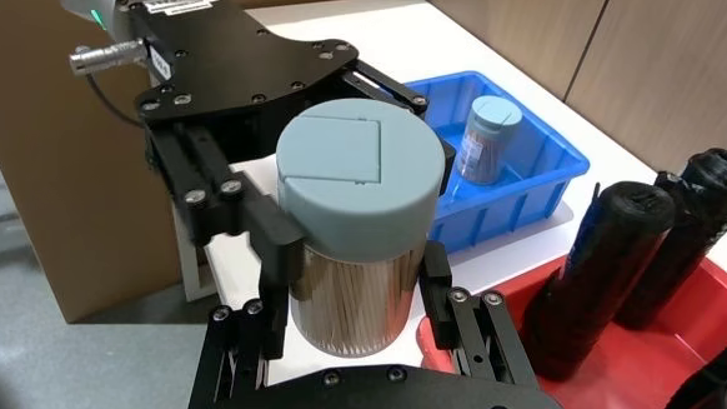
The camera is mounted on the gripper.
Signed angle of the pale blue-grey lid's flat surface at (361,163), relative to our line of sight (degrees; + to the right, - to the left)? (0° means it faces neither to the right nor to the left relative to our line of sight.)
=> 5
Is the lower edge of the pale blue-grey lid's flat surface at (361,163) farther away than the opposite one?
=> No
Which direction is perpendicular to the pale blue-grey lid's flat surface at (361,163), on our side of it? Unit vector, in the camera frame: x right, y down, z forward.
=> [0.07, -0.59, -0.80]
